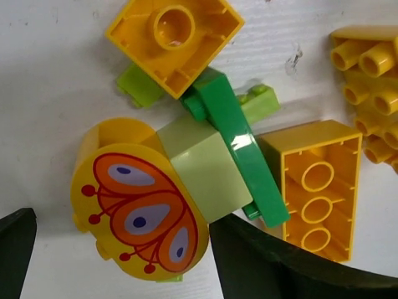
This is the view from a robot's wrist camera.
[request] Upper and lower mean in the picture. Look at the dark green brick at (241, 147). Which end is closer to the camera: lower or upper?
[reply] the upper end
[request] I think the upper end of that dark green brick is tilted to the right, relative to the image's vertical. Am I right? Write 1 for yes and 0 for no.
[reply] 0
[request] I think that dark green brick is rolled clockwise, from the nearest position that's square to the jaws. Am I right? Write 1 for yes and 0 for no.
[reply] 0
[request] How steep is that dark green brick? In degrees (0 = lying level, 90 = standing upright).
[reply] 2°
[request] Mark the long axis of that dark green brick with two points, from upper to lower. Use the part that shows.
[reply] (202, 72) and (281, 224)
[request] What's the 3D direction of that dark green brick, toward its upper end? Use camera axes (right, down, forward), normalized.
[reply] [-0.46, -0.79, -0.41]
